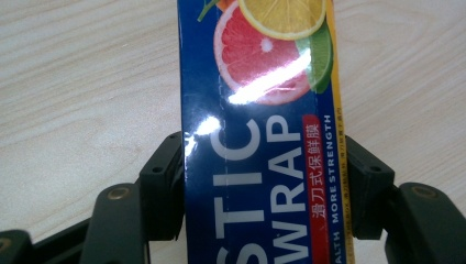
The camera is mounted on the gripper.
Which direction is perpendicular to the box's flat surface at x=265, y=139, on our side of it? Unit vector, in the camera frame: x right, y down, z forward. (0.03, -0.08, -1.00)
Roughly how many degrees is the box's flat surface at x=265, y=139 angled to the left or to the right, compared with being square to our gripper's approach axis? 2 degrees to the right
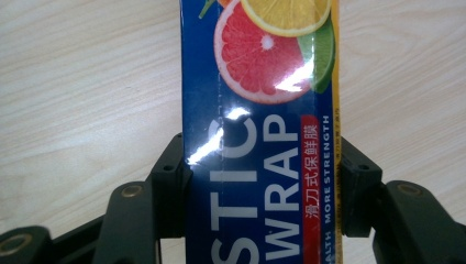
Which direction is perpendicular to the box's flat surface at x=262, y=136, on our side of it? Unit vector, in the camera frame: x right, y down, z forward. (-0.05, 0.01, -1.00)
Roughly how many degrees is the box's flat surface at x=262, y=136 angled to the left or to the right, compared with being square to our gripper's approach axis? 3 degrees to the left
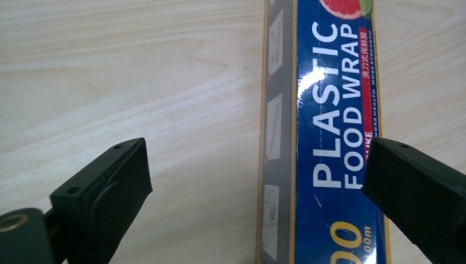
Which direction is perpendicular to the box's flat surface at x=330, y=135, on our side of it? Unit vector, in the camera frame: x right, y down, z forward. (0.12, -0.18, -0.98)
